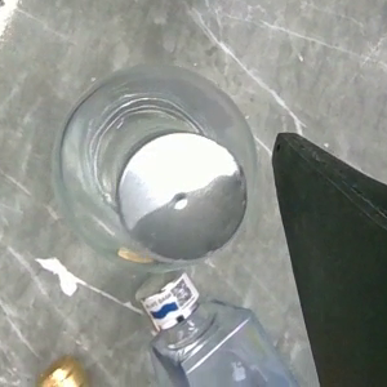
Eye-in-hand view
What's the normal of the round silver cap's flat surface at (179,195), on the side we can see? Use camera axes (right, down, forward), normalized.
(0.13, 0.14, -0.98)
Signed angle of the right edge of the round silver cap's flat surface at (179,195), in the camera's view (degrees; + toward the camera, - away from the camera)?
-6
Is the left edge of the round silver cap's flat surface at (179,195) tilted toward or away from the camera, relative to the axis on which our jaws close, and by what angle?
toward by 2 degrees
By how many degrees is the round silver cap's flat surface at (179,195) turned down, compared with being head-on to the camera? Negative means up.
8
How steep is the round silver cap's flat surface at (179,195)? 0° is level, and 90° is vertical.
1 degree
